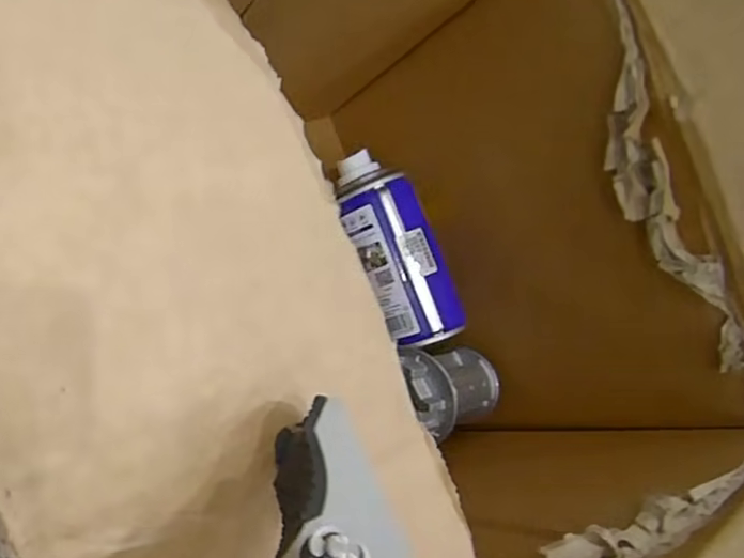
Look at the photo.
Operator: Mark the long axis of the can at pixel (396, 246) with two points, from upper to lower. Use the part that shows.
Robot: (356, 152) and (435, 342)
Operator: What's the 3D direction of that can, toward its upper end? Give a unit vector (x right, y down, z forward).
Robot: (-0.36, -0.93, 0.06)
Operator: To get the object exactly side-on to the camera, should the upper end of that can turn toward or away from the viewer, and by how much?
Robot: turn it 6 degrees toward the viewer
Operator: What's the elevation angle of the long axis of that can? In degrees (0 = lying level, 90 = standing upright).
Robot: 3 degrees
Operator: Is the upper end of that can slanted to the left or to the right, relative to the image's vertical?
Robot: left
